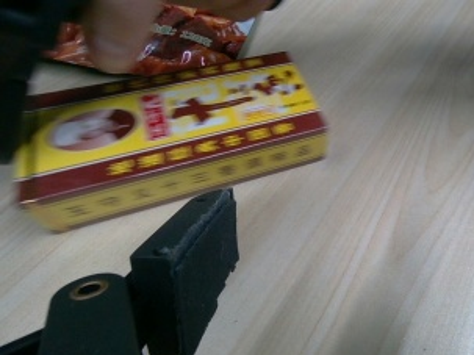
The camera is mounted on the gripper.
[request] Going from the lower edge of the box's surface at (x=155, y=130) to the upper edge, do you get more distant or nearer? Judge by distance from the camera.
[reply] more distant
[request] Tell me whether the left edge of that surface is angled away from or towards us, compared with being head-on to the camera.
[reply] away
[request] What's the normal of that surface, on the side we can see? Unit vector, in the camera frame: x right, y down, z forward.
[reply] [-0.13, -0.54, -0.83]
